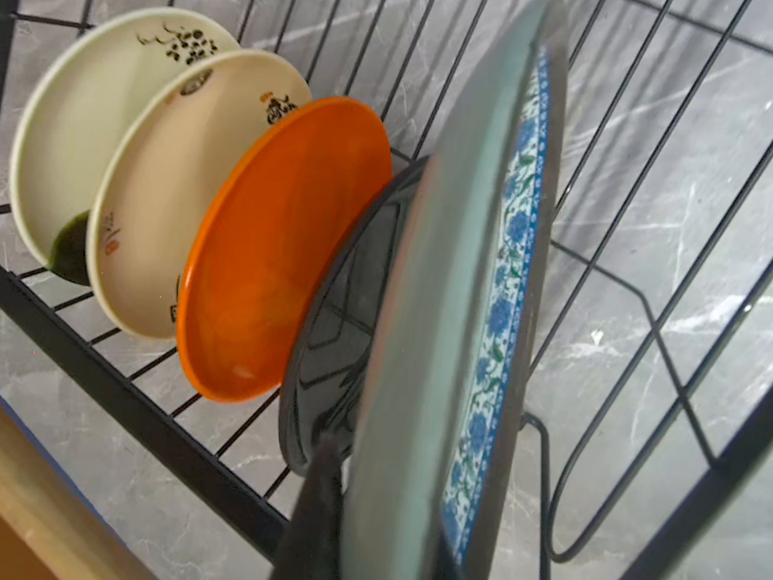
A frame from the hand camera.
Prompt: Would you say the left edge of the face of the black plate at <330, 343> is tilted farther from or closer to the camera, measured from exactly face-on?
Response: closer

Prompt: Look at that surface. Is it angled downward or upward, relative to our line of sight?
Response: down

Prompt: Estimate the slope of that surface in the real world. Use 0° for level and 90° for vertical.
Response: 77 degrees

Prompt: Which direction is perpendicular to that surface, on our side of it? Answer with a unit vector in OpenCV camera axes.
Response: (0.79, 0.44, -0.42)

